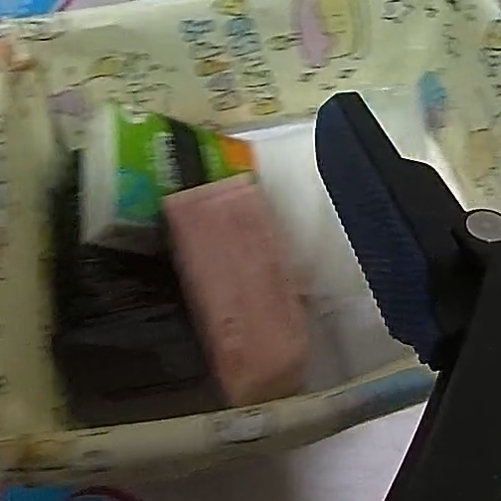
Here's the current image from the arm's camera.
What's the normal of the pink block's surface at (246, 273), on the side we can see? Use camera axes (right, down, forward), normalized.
[0.44, -0.05, -0.90]
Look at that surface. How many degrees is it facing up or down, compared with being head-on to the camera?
Up by 1 degree
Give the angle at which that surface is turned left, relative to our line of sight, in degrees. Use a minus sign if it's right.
-26
